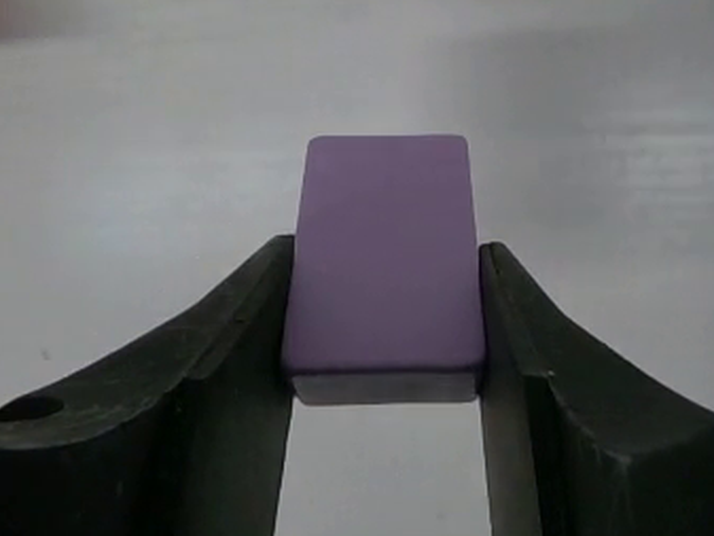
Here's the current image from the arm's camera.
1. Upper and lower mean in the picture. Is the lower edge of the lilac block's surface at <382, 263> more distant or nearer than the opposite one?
nearer
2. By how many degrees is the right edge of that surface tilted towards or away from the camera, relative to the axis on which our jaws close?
2° towards the camera
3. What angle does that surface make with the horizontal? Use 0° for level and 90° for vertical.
72°
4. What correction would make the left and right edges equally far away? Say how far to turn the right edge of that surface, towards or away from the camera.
turn it 5° away from the camera
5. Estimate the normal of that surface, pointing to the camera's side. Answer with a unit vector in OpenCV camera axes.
x=-0.09, y=-0.63, z=-0.77
